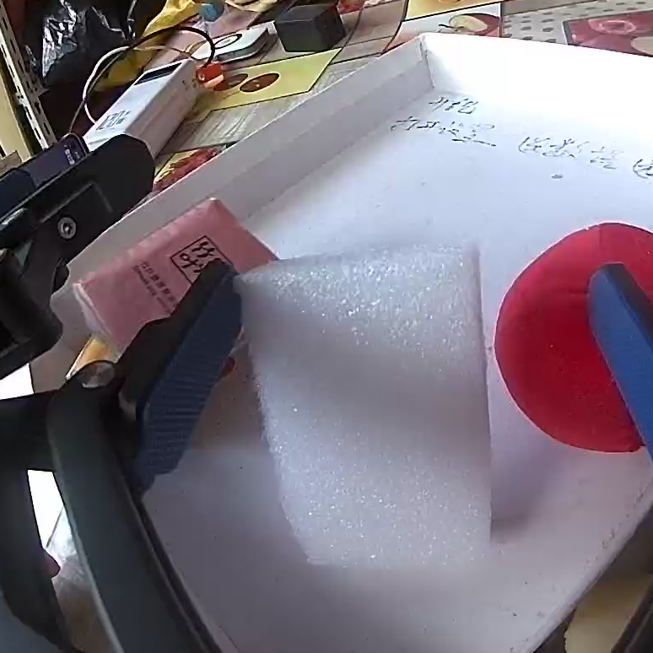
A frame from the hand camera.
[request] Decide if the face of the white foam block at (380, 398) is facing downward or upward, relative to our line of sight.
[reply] Downward
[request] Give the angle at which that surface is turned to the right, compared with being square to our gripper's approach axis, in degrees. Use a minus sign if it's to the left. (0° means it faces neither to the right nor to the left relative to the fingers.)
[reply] -6
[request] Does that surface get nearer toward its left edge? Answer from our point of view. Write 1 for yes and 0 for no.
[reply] 0
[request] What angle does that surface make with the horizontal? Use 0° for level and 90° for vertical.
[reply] 55 degrees
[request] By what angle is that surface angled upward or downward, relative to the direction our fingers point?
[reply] Upward by 19 degrees
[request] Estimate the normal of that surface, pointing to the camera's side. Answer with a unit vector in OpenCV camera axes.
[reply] [-0.27, 0.30, -0.92]
